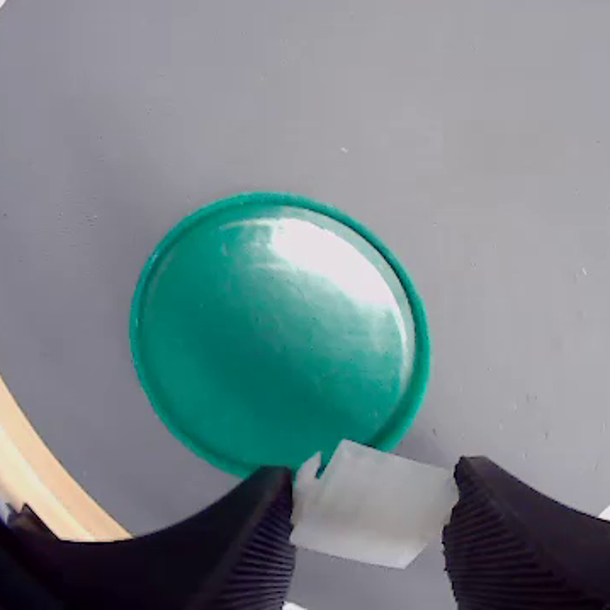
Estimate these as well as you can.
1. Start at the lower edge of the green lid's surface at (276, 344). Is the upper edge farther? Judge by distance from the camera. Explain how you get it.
Normal (right, down, forward): (-0.12, 0.11, -0.99)
Result: No.
